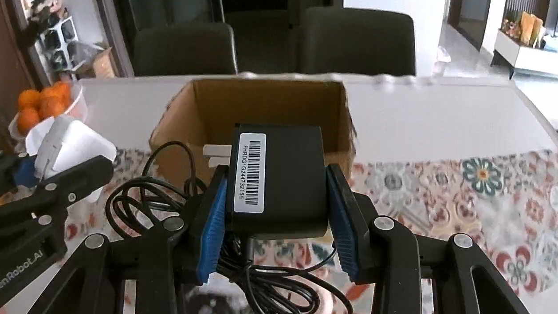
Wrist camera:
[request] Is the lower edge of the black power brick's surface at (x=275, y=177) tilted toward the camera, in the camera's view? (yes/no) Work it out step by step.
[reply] Normal (right, down, forward): x=0.04, y=-0.45, z=-0.89
Result: yes
